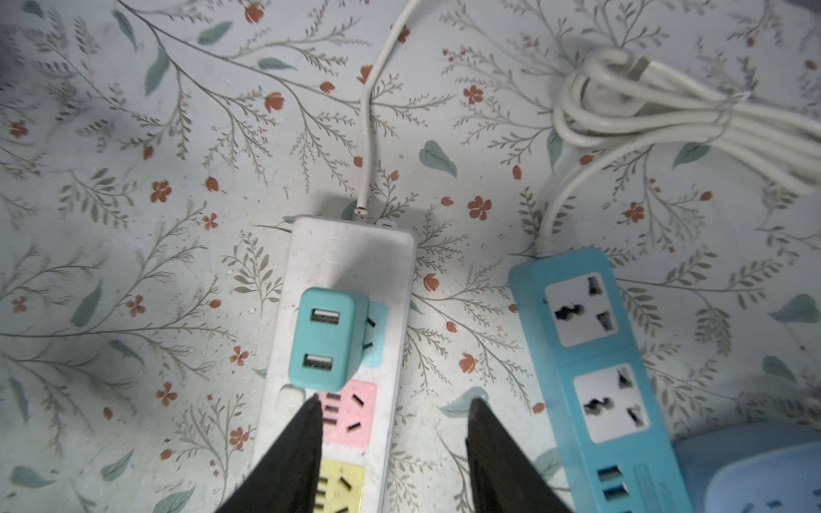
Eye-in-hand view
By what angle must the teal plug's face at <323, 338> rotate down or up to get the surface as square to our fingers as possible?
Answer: turn it down by 35°
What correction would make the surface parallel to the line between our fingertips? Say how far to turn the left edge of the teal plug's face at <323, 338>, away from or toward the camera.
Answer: turn it toward the camera by 1°
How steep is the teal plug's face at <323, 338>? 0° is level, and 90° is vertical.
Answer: 2°
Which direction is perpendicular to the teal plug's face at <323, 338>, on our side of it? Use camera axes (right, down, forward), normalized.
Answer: (0.04, -0.13, -0.99)
